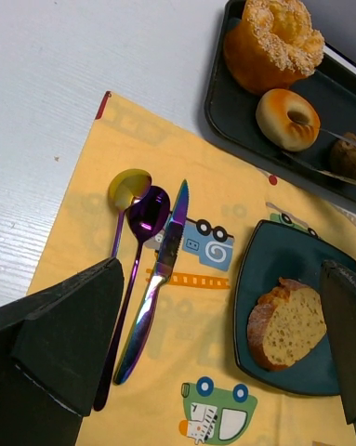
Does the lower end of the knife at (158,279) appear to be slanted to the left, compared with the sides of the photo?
Yep.
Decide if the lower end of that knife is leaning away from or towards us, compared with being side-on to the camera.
Towards us.
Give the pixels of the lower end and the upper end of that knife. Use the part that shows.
(121,385) and (191,182)
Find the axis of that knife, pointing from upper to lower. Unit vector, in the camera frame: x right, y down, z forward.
x=-0.30, y=0.87, z=-0.39
